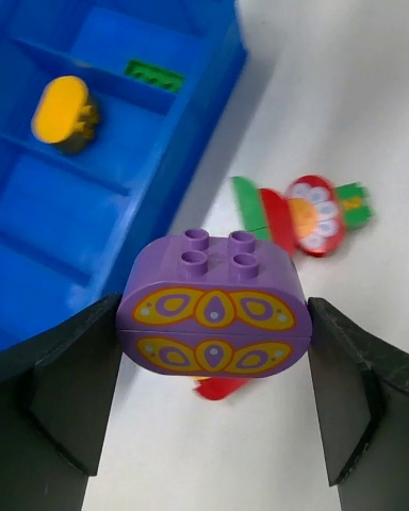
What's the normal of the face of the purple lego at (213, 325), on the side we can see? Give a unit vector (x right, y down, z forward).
(-0.03, 0.47, -0.88)
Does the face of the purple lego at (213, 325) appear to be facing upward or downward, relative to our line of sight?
downward
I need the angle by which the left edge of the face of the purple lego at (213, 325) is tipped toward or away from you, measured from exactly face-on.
1° away from me
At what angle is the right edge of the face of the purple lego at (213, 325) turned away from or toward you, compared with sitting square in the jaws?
2° away from me
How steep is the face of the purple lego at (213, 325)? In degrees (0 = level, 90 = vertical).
36°
